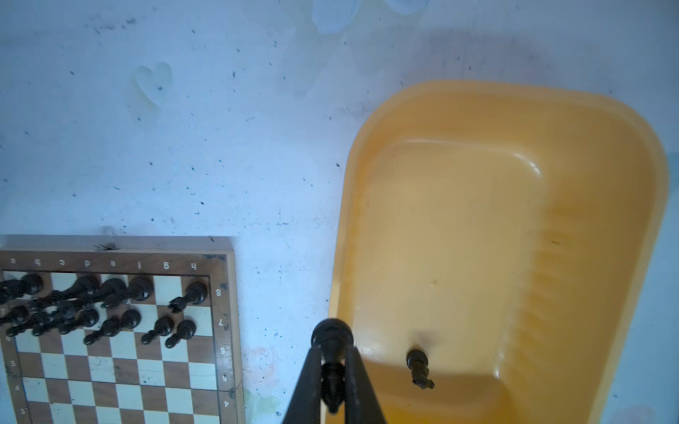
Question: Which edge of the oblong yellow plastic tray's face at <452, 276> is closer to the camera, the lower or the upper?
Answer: upper

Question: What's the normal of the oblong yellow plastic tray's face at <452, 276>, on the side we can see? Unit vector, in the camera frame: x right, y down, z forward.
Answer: [-0.07, 0.10, -0.99]

